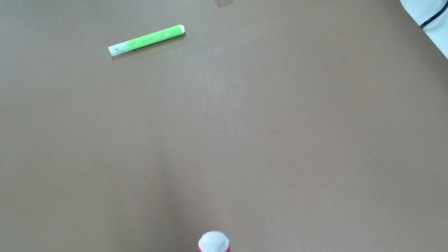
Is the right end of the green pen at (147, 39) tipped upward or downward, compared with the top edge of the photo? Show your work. Ends: right (184, 28); left (109, 51)
Result: Up
